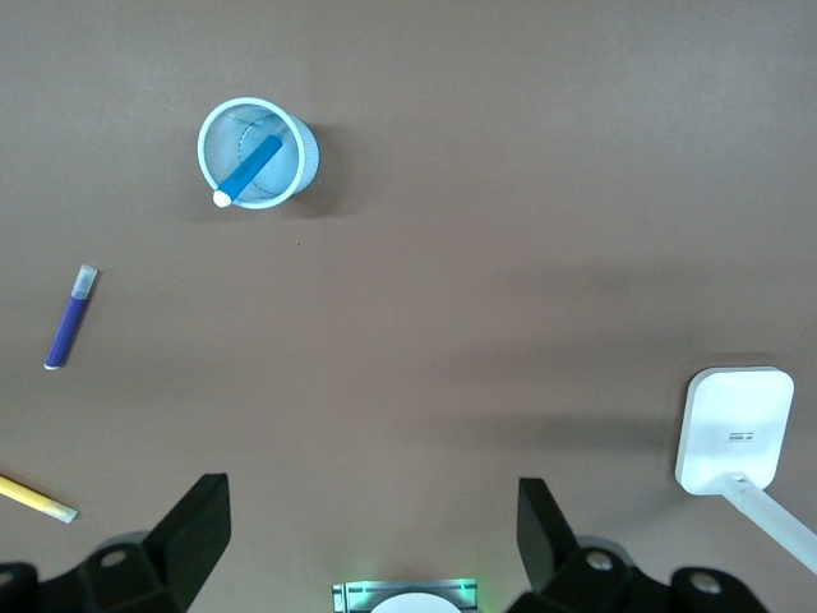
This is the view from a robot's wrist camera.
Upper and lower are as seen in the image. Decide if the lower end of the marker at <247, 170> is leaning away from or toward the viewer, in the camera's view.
Toward.

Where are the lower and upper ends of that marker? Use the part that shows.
<217, 204> and <278, 136>

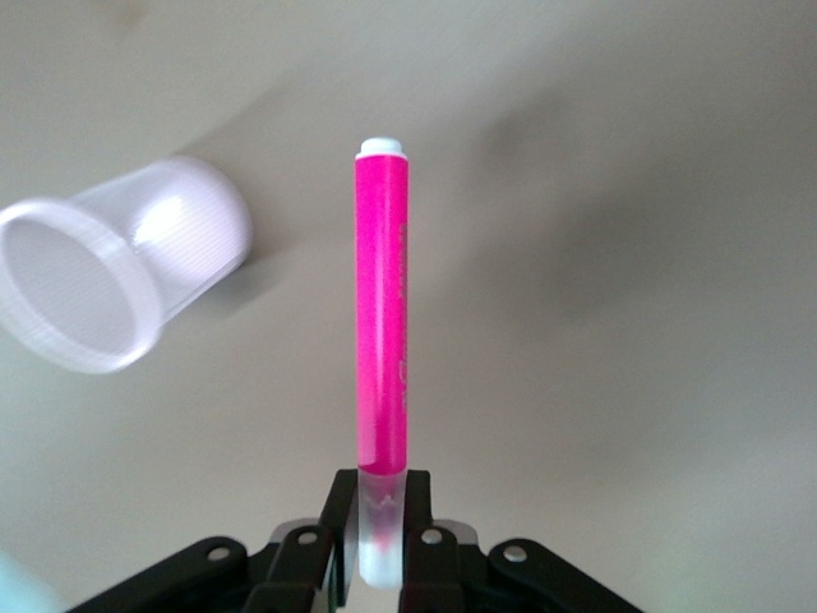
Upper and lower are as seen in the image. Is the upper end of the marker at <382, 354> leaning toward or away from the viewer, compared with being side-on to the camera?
Toward.

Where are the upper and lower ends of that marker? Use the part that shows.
<385, 138> and <378, 587>

